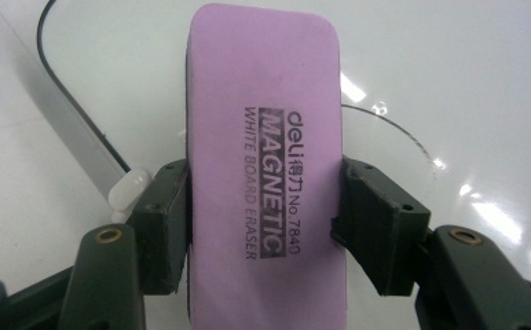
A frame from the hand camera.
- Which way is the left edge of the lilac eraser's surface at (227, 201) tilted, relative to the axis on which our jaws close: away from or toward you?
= Toward
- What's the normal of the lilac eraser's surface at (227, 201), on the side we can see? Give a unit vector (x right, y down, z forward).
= x=0.24, y=-0.05, z=-0.97
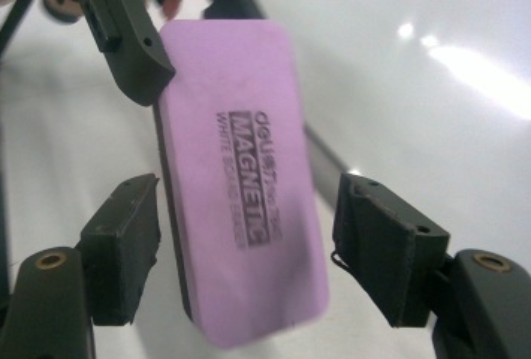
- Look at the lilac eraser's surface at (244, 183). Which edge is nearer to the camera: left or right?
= Left
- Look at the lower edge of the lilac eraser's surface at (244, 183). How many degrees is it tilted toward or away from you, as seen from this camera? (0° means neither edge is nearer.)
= 5 degrees toward
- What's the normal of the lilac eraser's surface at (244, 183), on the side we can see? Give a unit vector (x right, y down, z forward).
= x=0.42, y=-0.09, z=-0.90
